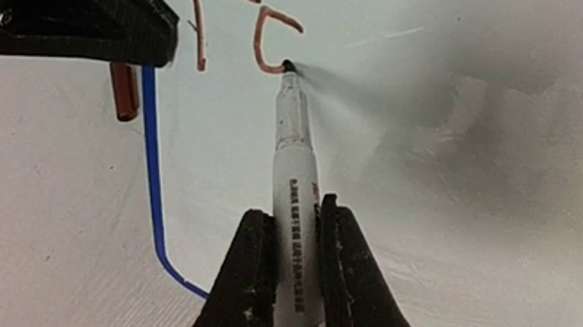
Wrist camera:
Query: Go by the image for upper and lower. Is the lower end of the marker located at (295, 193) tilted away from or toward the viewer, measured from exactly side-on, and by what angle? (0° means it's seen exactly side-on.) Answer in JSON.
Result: {"direction": "toward", "degrees": 51}
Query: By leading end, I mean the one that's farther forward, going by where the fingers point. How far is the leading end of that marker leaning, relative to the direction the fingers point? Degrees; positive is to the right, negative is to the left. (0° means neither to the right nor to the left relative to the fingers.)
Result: -1
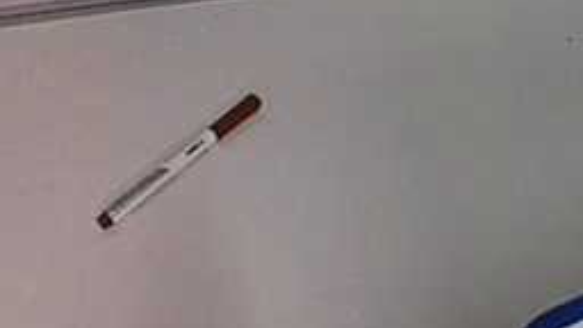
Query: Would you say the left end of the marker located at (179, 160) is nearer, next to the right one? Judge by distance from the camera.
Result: Yes
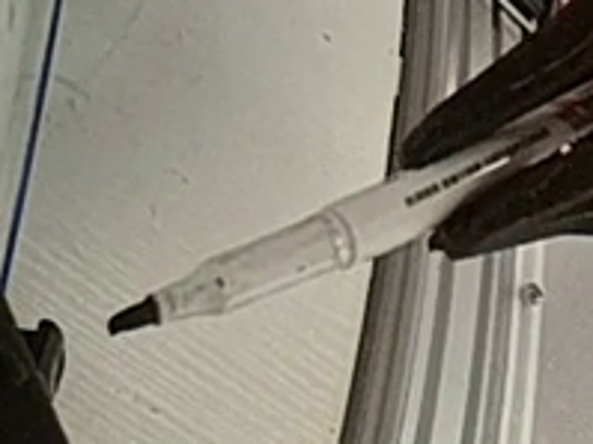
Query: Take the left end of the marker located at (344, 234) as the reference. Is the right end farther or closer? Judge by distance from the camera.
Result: Farther
